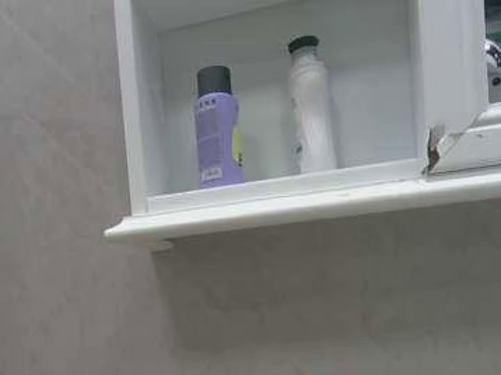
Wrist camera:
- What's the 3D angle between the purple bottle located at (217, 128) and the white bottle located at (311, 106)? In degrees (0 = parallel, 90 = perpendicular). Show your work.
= Ends: upper (212, 66); lower (222, 186)
Axis, lower to upper (right, down, forward): (-0.09, -0.96, 0.25)
Other ends: upper (303, 36); lower (318, 171)
Other axis, lower to upper: (-0.13, -0.96, 0.23)
Result: 2 degrees
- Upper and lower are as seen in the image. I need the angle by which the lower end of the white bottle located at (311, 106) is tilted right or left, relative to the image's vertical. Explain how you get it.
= Ends: lower (318, 171); upper (303, 36)
Result: Right by 6 degrees
